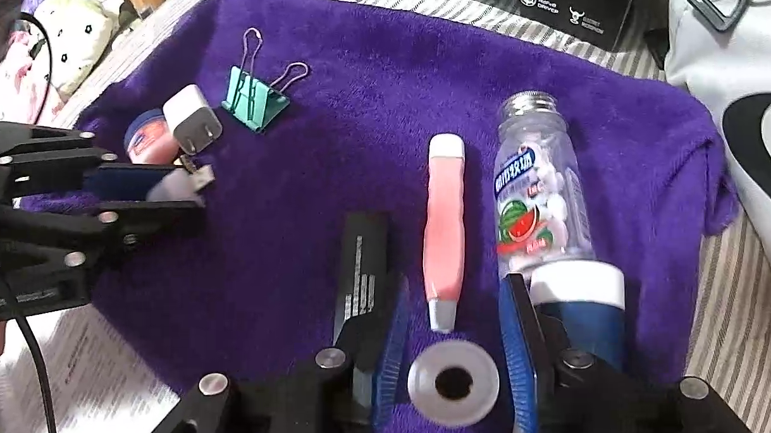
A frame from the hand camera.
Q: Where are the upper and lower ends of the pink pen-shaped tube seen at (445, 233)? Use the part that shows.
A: (446, 134) and (444, 332)
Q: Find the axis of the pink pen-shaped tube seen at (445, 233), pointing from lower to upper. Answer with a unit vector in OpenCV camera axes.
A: (0.08, -0.91, 0.41)
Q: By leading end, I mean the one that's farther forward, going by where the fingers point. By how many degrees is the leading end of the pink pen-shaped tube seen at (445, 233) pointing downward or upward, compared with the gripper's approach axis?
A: 46° upward
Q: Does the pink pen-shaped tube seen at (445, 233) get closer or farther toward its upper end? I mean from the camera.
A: farther
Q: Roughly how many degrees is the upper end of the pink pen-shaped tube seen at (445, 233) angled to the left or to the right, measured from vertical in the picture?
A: 0°
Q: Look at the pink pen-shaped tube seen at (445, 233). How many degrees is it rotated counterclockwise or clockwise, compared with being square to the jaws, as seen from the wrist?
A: 0°
